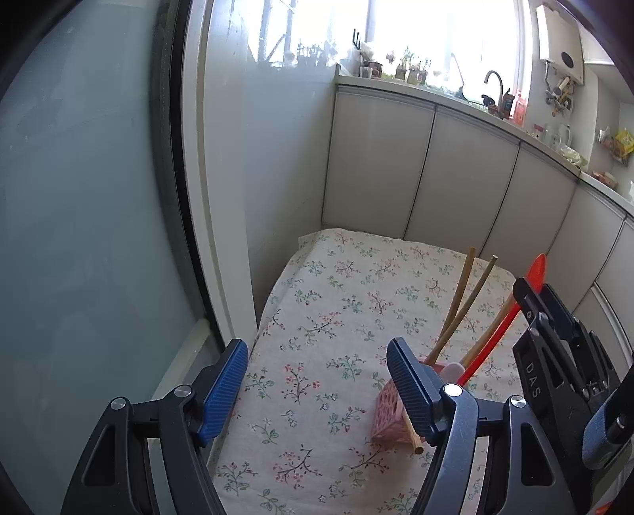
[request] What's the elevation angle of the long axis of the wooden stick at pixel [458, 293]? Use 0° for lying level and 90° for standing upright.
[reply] 63°.
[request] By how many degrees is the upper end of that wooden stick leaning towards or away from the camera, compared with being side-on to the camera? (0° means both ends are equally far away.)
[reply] 8° towards.
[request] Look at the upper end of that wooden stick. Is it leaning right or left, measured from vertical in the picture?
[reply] Right.
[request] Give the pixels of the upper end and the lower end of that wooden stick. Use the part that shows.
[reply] [473, 247] and [440, 339]
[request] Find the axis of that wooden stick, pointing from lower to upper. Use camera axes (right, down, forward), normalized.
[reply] [0.23, -0.96, -0.16]
